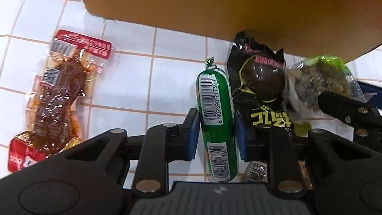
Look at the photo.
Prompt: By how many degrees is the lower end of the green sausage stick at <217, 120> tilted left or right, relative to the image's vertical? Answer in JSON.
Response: {"direction": "right", "degrees": 10}

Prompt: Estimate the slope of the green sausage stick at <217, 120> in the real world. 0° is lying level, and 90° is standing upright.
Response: 18 deg

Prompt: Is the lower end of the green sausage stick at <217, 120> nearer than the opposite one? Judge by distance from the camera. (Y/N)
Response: N

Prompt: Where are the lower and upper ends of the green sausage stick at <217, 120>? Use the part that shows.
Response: <228, 181> and <206, 58>

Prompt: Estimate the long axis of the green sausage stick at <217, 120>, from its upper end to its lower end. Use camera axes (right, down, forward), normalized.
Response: [0.17, 0.97, 0.16]

